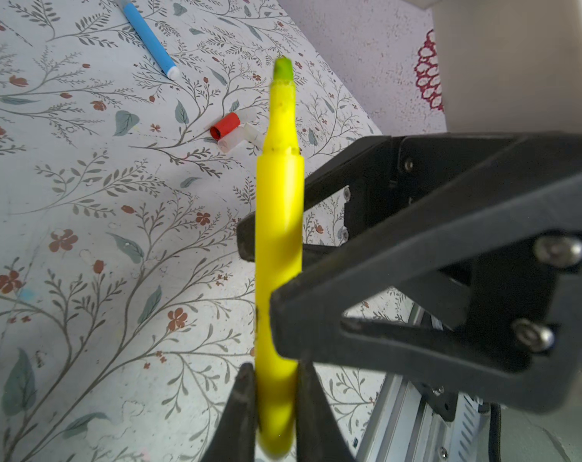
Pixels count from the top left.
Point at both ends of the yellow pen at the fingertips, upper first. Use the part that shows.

(286, 56) and (264, 457)

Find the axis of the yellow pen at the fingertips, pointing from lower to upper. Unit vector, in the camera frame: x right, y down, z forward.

[0.06, -0.99, -0.09]

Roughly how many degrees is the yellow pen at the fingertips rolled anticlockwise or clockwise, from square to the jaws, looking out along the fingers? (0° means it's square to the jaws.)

clockwise by 4 deg

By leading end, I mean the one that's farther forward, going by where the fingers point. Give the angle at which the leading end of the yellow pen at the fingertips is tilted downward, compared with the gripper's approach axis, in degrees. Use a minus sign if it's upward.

-68

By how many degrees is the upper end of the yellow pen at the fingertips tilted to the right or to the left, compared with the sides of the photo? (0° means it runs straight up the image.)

to the right by 3 deg

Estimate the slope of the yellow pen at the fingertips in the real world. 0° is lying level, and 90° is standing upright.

32 deg

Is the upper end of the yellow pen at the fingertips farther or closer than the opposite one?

closer

